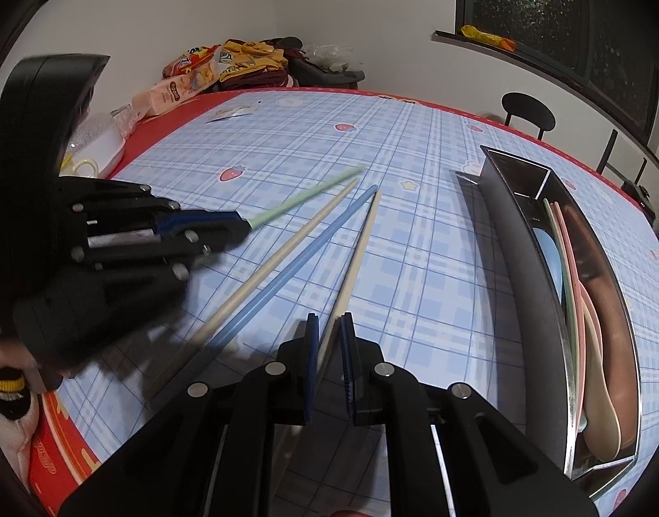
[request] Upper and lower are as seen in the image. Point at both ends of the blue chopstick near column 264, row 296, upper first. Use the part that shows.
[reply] column 377, row 185 and column 156, row 408
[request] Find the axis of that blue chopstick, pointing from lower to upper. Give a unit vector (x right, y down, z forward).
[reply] x=0.59, y=-0.63, z=0.50
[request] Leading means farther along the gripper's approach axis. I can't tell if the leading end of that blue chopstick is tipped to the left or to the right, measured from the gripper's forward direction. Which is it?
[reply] right
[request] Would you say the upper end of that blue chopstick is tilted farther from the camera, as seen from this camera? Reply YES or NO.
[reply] YES
